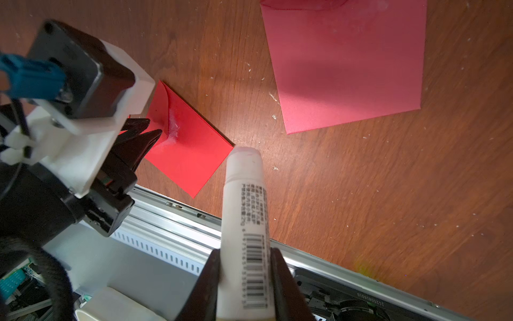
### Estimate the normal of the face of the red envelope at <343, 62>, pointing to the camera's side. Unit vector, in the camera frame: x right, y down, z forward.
[-0.24, 0.43, -0.87]

